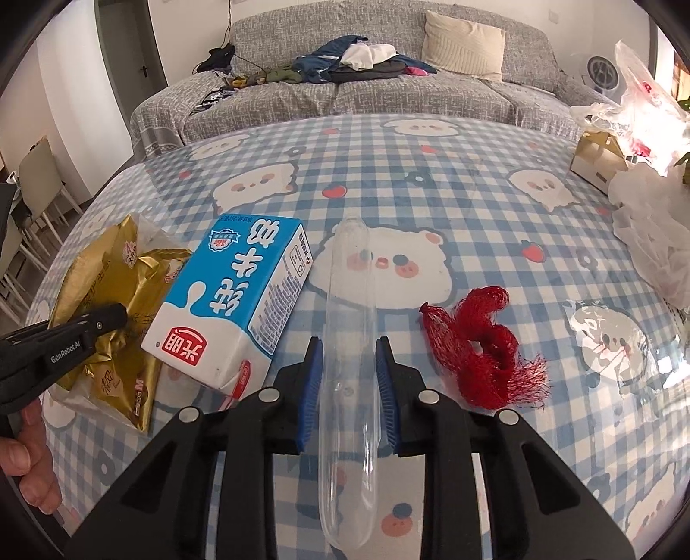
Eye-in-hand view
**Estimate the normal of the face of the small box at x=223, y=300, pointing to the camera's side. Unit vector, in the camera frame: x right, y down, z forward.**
x=-0.08, y=-0.58, z=-0.81

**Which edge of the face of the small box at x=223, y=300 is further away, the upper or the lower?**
upper

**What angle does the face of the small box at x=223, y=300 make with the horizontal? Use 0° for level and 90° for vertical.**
1°

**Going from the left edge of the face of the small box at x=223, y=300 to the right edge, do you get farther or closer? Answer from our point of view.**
closer

